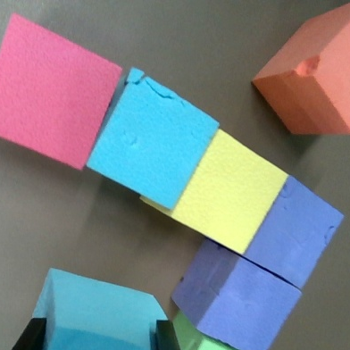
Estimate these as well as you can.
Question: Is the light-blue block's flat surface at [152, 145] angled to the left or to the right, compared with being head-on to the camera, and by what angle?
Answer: right by 18°

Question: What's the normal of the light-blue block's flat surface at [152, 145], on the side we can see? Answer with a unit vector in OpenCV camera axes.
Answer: (0.36, 0.12, -0.92)

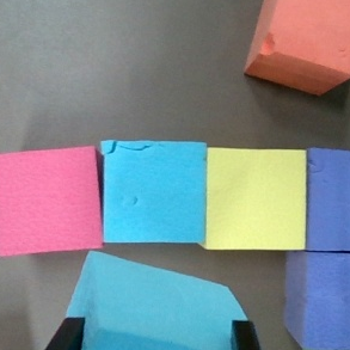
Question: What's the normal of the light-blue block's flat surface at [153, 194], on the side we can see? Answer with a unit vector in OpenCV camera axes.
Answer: (0.05, -0.02, -1.00)

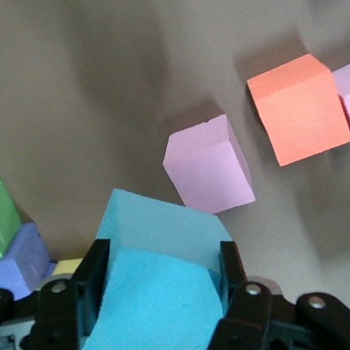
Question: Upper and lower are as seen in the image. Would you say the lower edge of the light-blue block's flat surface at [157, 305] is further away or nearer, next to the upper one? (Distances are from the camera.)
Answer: further away

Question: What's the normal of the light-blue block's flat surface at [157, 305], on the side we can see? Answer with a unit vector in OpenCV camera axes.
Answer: (0.18, 0.22, -0.96)

